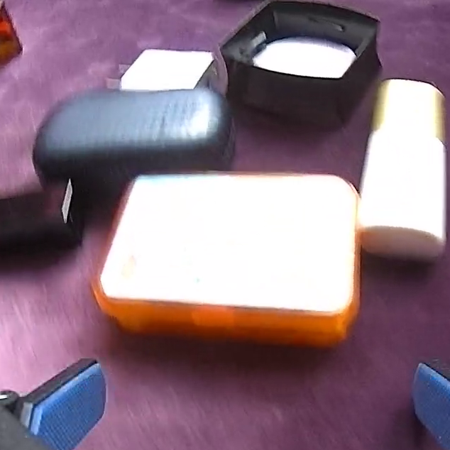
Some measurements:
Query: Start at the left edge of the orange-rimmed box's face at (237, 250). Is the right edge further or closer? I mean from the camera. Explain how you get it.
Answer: Normal (right, down, forward): x=-0.17, y=-0.61, z=-0.78
Result: Closer
